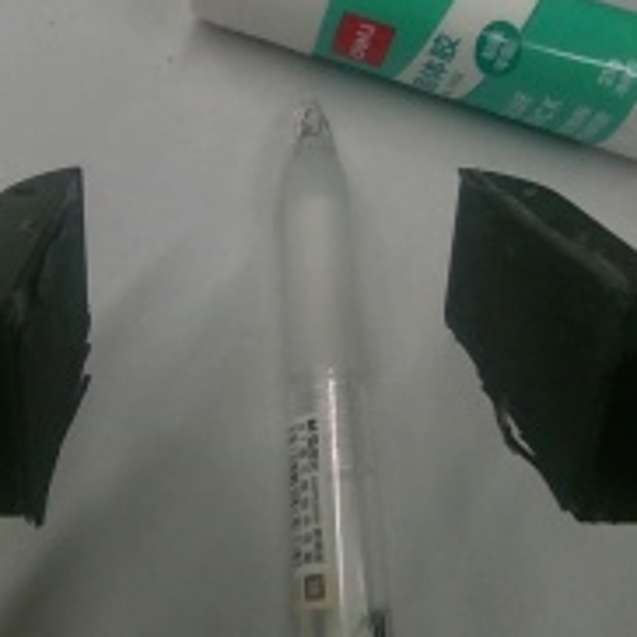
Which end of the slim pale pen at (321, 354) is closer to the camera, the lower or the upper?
lower

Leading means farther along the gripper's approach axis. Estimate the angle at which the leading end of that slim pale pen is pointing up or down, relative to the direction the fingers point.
37° up

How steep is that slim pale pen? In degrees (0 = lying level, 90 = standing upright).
2°

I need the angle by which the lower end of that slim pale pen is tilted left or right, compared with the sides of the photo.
4° right

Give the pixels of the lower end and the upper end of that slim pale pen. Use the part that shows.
(340, 635) and (304, 103)

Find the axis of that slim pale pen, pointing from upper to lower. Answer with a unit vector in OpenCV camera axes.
[0.05, 0.88, -0.46]

